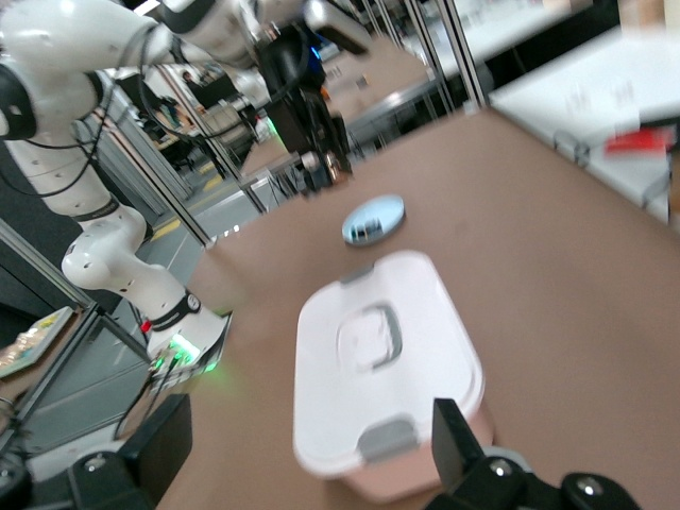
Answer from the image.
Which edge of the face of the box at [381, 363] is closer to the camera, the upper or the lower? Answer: Lower.
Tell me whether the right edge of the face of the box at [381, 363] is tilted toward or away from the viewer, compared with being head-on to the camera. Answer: Toward.
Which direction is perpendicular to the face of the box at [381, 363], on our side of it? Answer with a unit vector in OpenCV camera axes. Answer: [-0.48, -0.72, -0.50]
